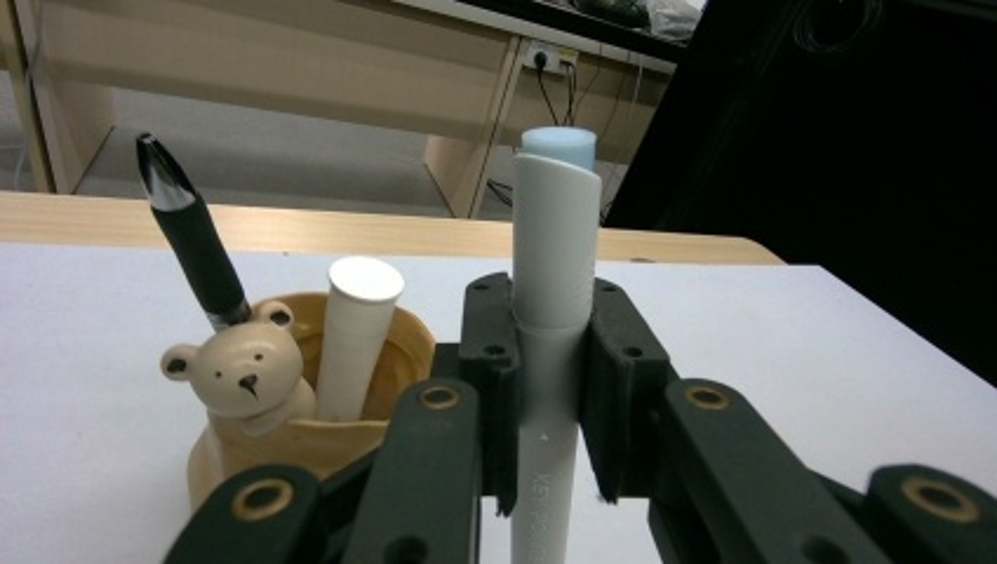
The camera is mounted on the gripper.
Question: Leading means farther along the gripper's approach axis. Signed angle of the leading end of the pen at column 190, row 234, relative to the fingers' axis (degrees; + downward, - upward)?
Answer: 63

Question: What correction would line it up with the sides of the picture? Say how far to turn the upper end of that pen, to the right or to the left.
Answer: Turn it 26° right.

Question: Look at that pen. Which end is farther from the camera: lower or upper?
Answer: Lower.

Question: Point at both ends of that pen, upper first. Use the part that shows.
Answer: column 141, row 134 and column 235, row 323

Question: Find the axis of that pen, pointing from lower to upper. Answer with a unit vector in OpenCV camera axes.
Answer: [0.03, -0.71, -0.70]

